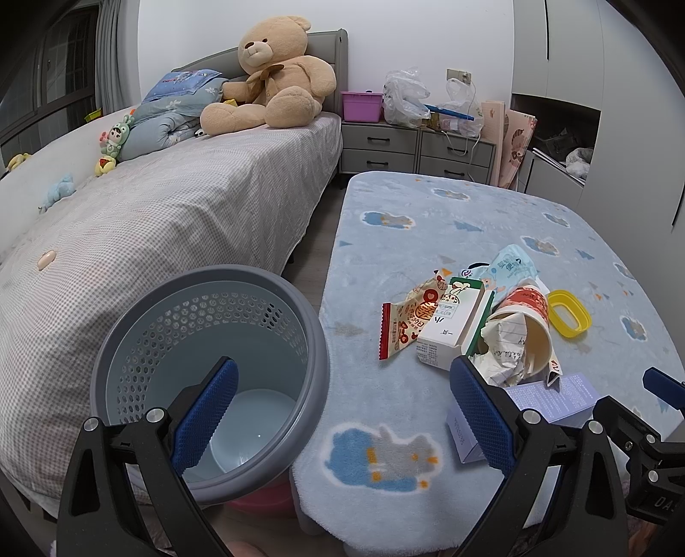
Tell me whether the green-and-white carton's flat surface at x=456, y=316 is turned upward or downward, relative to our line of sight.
Up.

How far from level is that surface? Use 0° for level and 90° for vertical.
28 degrees.

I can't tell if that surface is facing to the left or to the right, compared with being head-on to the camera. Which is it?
Left.

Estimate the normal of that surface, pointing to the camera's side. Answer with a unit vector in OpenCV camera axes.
x=-0.46, y=-0.73, z=-0.50

